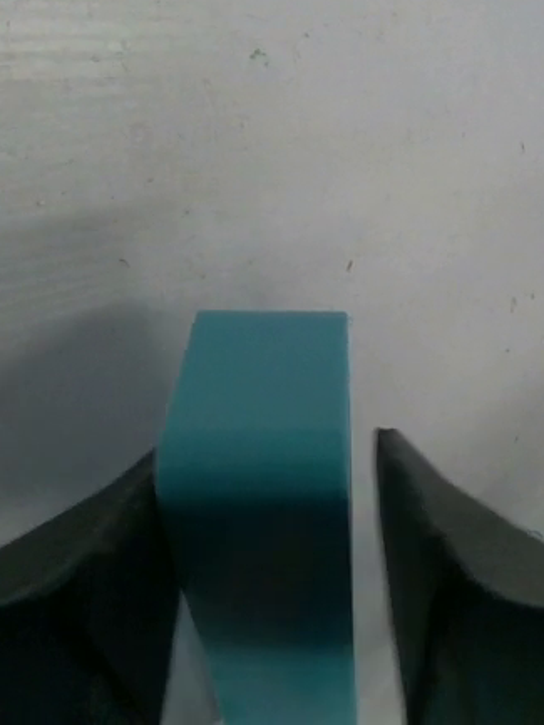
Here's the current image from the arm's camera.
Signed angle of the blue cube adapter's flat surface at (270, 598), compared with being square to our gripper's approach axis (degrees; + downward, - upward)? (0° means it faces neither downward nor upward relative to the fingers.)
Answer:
-14
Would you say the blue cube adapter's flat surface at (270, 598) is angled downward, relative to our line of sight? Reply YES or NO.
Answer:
YES
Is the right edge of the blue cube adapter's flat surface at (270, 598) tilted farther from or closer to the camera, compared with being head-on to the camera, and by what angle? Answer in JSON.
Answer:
{"direction": "closer", "degrees": 5}
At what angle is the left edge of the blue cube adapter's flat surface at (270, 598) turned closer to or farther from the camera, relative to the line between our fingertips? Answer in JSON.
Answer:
{"direction": "none", "degrees": 0}
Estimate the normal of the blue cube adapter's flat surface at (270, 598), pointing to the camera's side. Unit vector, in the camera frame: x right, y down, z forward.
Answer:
(-0.06, 0.60, -0.80)
